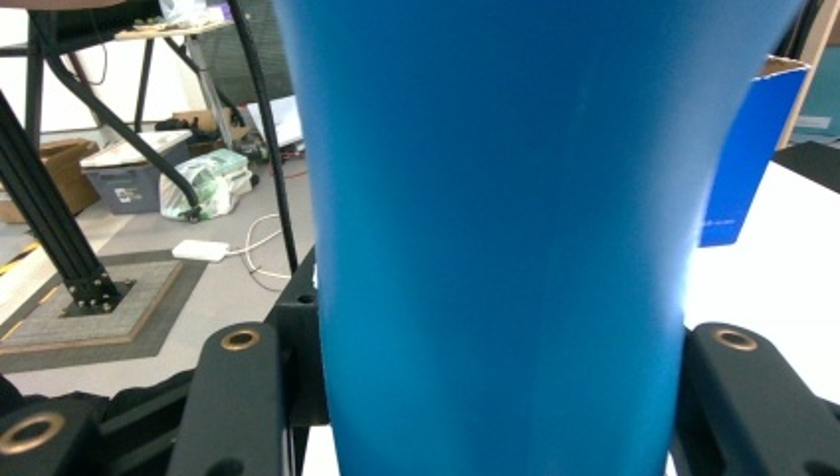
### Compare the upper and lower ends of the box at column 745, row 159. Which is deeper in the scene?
Lower

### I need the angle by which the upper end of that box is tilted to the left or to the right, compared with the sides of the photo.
Right by 21 deg

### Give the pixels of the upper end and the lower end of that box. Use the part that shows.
column 785, row 58 and column 712, row 248

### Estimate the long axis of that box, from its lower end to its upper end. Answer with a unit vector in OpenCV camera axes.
(-0.06, -0.83, -0.55)

